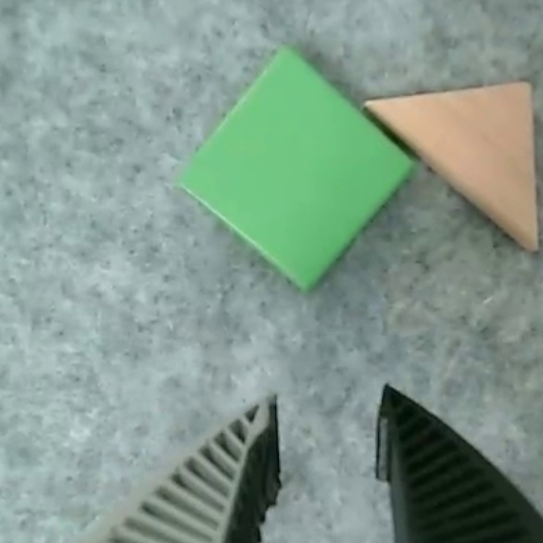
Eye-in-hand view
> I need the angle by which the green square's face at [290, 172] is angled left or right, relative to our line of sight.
1° left
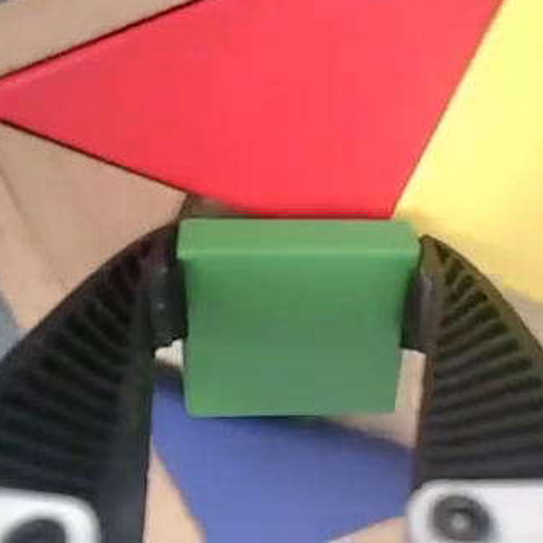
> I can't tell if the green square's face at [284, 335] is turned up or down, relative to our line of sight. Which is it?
down
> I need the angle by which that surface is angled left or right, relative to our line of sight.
2° right
